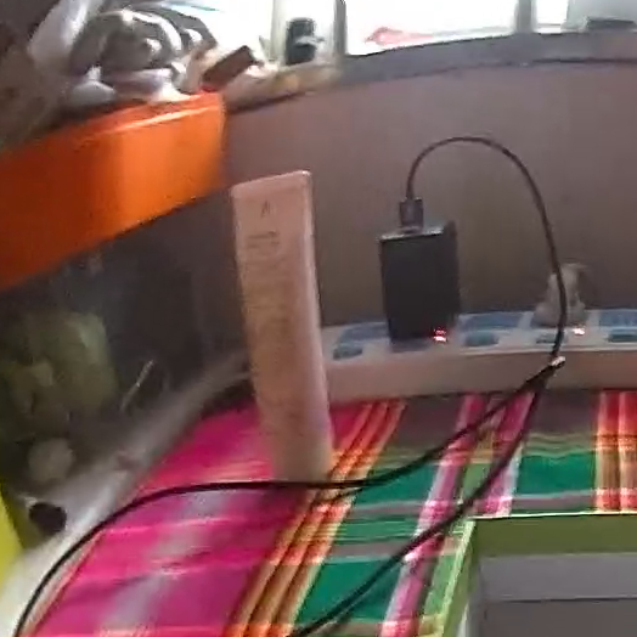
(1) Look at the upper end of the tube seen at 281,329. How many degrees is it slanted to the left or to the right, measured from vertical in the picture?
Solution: 6° to the left
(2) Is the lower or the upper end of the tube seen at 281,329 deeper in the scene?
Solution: the lower end
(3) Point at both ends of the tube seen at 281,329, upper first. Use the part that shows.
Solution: 271,175 and 305,483
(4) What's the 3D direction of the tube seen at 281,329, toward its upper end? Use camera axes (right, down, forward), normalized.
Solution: (-0.16, -0.97, -0.16)
